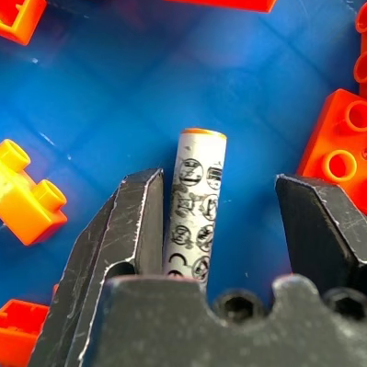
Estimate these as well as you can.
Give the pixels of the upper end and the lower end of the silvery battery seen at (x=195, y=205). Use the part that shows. (x=205, y=129) and (x=184, y=282)
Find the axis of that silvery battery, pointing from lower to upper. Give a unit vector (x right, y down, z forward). (0.14, -0.99, 0.02)
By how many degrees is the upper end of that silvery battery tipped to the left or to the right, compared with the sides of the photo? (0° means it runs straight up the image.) 8° to the right
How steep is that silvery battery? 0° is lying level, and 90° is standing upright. 2°
